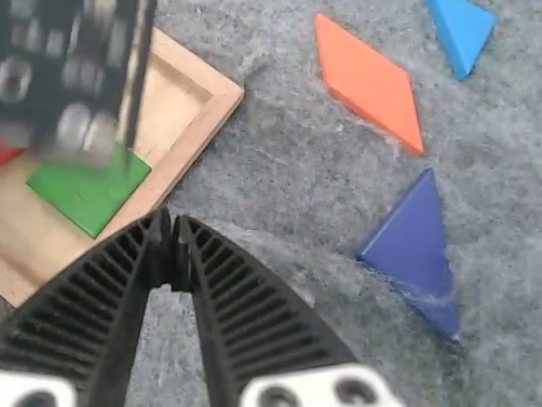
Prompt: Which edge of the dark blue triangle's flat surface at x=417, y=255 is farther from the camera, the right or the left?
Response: right

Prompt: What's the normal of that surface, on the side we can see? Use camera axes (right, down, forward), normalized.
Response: (0.20, -0.19, -0.96)

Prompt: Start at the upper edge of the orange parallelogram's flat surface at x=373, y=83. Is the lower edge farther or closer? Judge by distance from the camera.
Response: closer

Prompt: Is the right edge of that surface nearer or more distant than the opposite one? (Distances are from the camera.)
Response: more distant

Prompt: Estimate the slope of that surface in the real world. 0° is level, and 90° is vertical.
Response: 3°

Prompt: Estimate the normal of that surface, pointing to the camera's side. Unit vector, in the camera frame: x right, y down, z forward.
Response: (0.11, -0.13, -0.99)

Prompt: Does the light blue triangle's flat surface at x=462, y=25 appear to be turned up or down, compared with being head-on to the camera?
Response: up

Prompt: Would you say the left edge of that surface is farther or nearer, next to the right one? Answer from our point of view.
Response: nearer

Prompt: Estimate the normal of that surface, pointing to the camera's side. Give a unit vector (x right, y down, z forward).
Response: (0.18, -0.17, -0.97)

